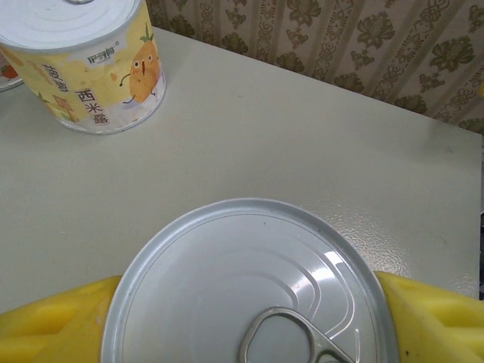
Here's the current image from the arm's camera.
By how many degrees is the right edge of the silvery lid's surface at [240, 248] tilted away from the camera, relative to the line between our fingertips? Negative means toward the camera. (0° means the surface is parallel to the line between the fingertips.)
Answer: 2
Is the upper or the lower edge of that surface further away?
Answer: Upper
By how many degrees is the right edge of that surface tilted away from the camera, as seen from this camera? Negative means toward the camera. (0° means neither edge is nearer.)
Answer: 1
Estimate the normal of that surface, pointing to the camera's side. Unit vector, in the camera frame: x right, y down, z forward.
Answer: (0.02, -0.52, -0.86)
